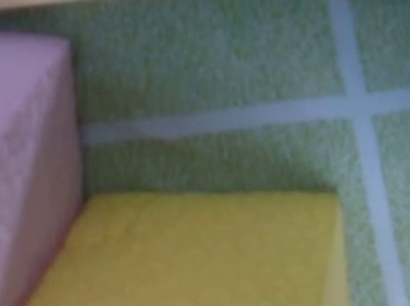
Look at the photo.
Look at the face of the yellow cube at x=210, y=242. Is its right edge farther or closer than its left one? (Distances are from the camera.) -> Closer.
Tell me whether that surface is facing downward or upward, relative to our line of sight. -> Upward.
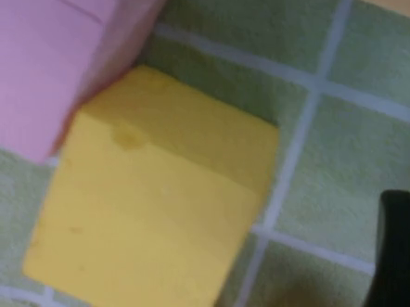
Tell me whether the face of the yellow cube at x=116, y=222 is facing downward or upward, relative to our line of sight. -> Downward.
